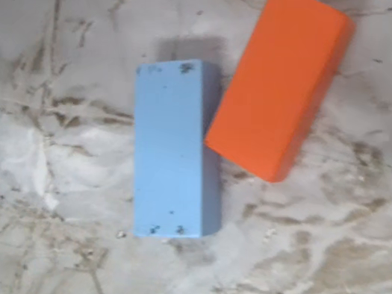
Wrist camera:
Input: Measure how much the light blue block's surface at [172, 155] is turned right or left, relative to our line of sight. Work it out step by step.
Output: Normal (right, down, forward): [-0.49, -0.02, -0.87]
Result: 31 degrees left
